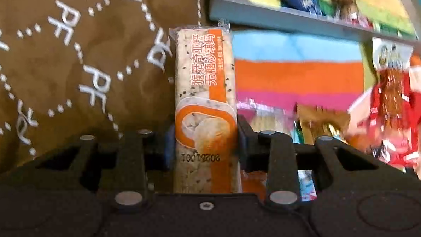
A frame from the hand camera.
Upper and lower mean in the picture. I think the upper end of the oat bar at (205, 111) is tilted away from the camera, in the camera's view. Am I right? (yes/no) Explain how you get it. Ends: upper (203, 26); lower (206, 194)
Axis, lower to upper (right, down, forward): x=-0.03, y=-0.97, z=0.25
Result: Yes
